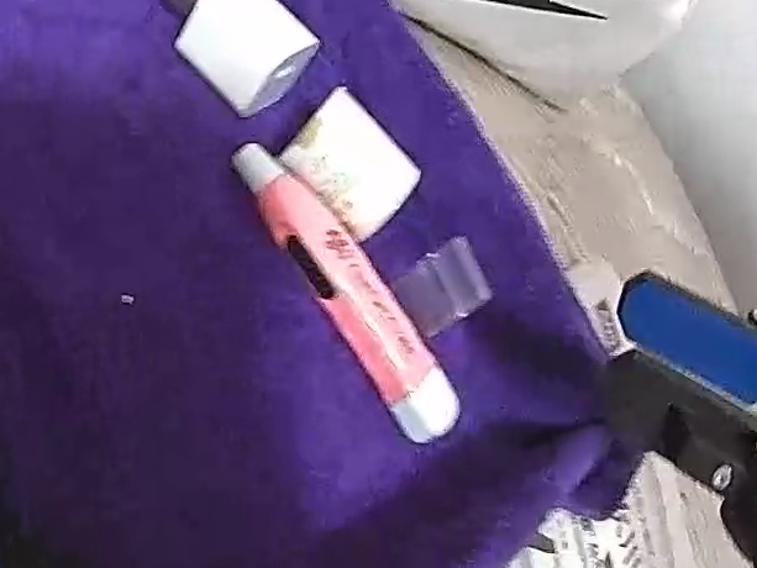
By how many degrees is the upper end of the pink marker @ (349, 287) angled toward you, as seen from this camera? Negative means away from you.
4
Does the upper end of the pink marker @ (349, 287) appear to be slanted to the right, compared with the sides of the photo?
No
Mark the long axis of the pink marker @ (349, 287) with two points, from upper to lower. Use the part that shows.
(242, 147) and (442, 435)
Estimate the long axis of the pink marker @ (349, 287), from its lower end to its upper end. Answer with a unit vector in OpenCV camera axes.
[-0.61, -0.79, -0.08]
